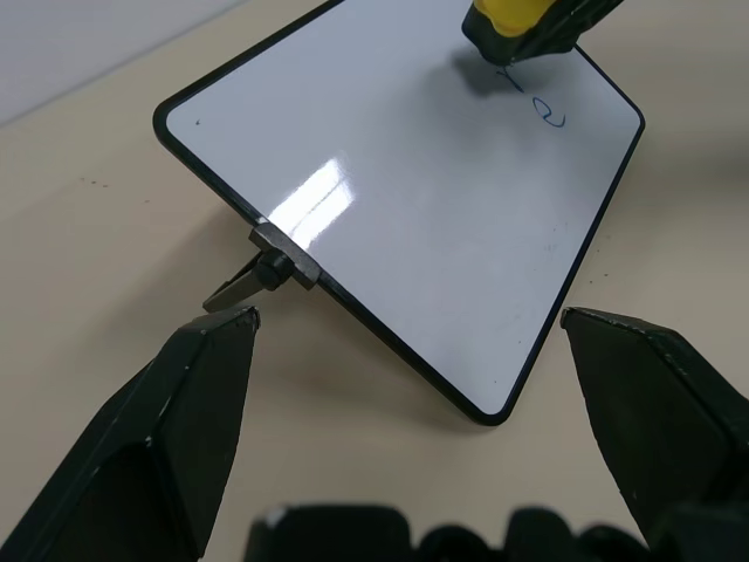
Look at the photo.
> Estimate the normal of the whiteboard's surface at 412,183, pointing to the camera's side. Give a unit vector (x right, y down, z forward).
x=0.41, y=-0.32, z=-0.85
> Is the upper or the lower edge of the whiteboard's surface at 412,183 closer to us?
lower
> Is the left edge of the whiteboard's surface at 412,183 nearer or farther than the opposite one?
nearer
